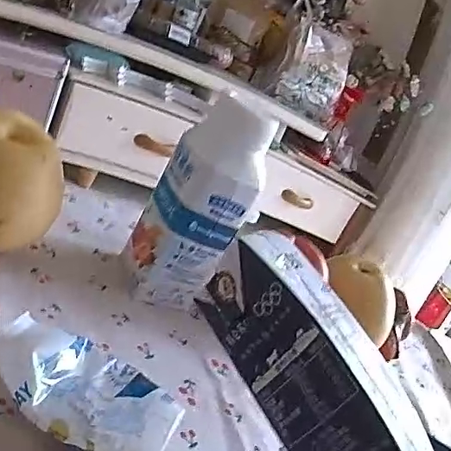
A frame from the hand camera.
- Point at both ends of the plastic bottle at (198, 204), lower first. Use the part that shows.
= (143, 303) and (247, 102)
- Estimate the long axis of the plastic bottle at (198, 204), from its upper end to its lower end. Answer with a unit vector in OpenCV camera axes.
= [-0.51, 0.83, 0.25]
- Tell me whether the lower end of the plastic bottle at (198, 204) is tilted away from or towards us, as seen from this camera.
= Away from us
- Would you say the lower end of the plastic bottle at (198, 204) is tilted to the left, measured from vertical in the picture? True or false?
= True
